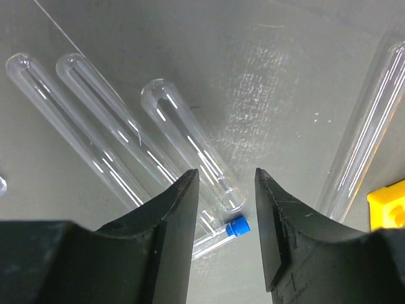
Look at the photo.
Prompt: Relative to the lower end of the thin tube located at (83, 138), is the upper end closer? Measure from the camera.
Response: Yes

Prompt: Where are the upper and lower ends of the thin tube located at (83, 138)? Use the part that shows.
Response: (12, 56) and (142, 205)

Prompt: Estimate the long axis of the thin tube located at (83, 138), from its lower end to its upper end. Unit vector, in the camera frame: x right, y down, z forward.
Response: [-0.40, -0.72, -0.57]

